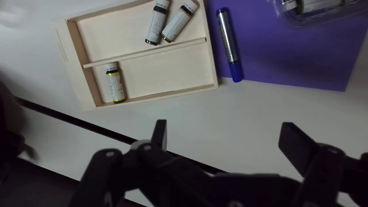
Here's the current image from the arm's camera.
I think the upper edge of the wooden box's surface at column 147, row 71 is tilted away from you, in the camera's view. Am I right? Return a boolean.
False
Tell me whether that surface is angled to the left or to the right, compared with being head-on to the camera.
Left.
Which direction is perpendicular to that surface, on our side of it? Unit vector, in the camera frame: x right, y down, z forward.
(-0.16, 0.30, -0.94)
